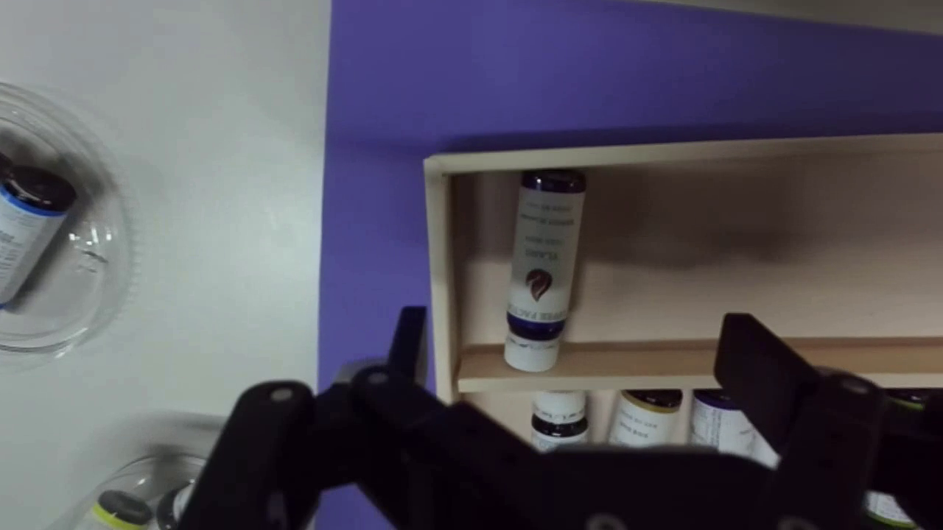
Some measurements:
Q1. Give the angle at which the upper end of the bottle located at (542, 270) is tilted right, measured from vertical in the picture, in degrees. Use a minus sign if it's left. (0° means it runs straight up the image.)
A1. 7

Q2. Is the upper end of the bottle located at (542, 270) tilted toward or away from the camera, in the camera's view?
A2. Toward.

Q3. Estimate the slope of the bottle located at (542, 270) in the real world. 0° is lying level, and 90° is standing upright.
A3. 3°.

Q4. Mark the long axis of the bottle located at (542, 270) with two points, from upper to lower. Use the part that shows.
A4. (554, 168) and (529, 371)

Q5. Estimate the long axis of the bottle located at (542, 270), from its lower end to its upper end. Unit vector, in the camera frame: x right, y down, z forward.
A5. (0.07, -0.95, -0.31)

